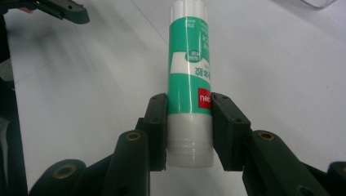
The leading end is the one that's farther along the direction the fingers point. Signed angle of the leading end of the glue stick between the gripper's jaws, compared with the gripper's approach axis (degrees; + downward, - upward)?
-62
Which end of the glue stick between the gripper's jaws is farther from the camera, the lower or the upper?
Upper
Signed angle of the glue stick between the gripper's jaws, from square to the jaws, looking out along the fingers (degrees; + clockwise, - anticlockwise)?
2
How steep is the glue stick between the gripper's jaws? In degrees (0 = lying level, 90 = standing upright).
13 degrees
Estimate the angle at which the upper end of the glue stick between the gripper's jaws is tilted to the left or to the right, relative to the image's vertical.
1 degree right
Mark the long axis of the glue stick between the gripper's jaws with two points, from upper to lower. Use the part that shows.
x=190, y=0 and x=186, y=167
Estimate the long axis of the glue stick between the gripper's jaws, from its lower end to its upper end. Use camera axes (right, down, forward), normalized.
(0.04, -0.98, 0.18)
